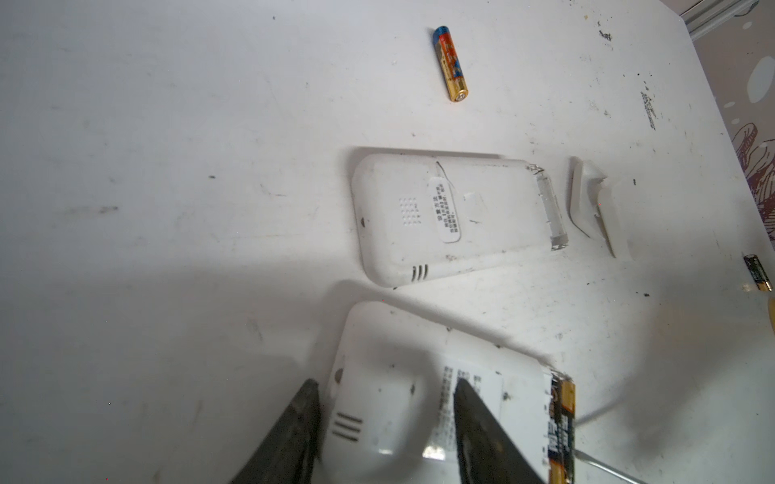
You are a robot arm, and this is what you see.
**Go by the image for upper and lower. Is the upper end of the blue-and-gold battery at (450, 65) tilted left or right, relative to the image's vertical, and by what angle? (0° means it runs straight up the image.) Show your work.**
Ends: upper (438, 27); lower (461, 100)
Result: Left by 17°.

